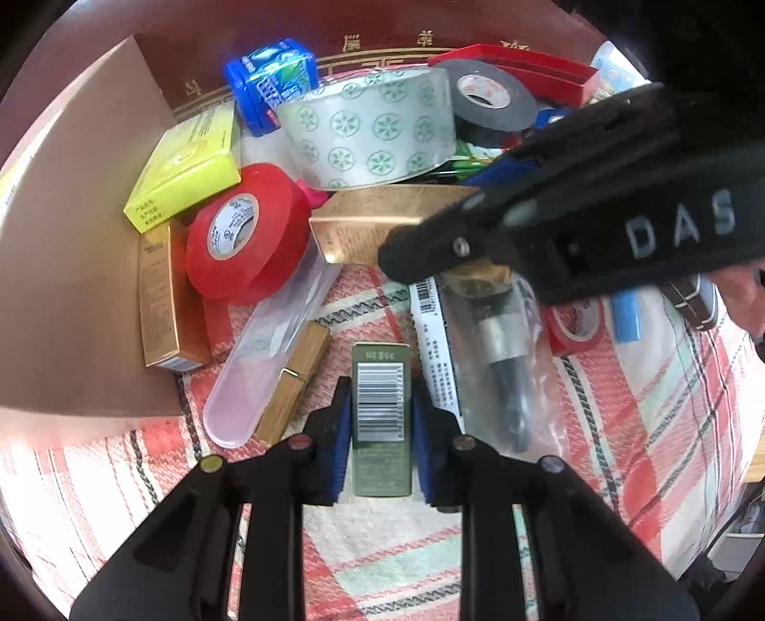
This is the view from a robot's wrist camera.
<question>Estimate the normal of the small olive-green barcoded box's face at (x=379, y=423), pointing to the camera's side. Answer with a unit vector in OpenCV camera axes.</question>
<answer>(-0.04, -0.37, -0.93)</answer>
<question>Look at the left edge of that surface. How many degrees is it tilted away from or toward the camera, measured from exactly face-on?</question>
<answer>away by 3 deg</answer>
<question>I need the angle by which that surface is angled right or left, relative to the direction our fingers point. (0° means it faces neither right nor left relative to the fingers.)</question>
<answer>left by 4 deg</answer>
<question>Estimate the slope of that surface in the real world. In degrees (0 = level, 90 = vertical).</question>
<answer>6 deg</answer>
